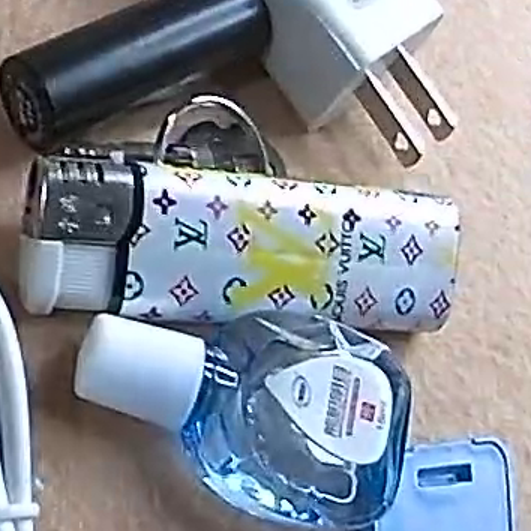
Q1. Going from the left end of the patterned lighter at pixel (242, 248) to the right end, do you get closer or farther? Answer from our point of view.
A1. Farther

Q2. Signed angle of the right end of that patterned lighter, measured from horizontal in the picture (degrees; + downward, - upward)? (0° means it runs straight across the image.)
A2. 6

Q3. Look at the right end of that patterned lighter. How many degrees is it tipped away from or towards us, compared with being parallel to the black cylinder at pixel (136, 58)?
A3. Towards by 8°

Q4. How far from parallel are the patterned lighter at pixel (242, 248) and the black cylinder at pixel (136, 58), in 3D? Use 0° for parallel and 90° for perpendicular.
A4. 29°

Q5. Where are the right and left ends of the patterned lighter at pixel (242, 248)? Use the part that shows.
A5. (457, 272) and (21, 228)

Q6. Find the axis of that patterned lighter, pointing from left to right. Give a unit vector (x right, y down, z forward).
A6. x=0.88, y=0.08, z=0.47

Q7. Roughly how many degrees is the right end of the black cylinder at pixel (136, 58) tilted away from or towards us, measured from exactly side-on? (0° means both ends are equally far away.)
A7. Away by 34°

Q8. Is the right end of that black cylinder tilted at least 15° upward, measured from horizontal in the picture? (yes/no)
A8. Yes

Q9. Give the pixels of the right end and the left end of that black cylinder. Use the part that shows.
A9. (264, 3) and (7, 114)

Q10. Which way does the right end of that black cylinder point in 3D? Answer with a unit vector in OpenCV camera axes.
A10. x=0.72, y=-0.39, z=0.58

